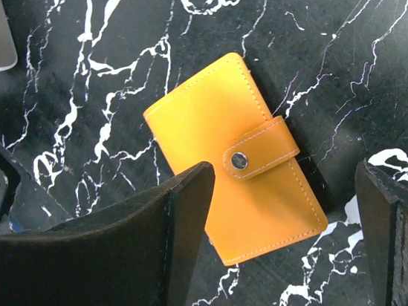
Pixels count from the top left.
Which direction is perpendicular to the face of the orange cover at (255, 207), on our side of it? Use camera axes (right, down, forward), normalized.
[-0.51, 0.23, -0.83]
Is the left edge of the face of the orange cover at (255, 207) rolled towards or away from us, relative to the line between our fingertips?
away
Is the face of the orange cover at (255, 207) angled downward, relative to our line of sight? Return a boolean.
true
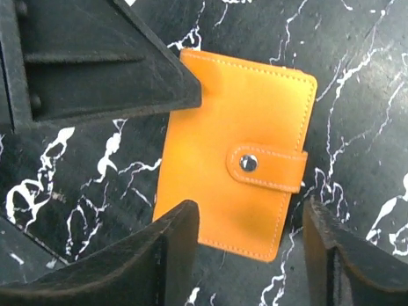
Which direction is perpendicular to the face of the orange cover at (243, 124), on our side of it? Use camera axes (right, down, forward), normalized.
[-0.29, 0.13, -0.95]
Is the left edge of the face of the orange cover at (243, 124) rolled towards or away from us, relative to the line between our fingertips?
away
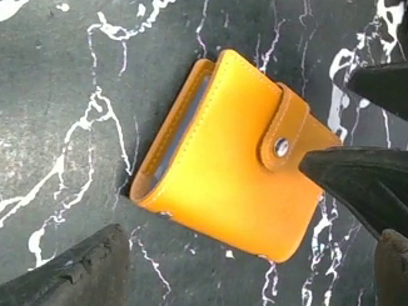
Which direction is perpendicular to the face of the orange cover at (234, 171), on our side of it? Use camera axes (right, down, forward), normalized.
[0.59, 0.23, -0.77]
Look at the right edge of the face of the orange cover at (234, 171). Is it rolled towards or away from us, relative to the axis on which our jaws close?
away
